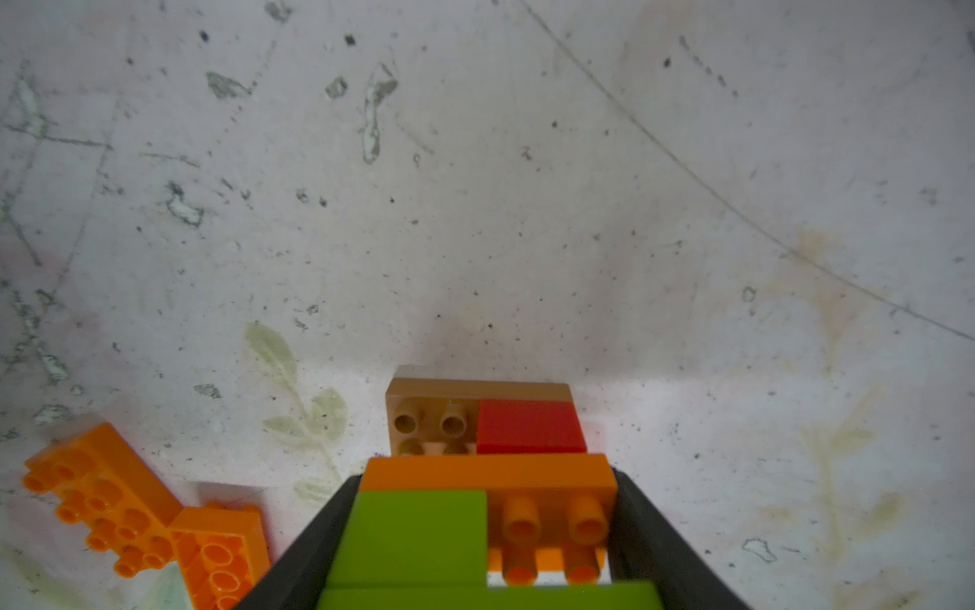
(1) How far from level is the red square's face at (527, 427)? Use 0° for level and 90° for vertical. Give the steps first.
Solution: Normal (right, down, forward): [0.01, -0.91, -0.41]
Up: [-0.02, 0.38, -0.93]
Result: 88 deg
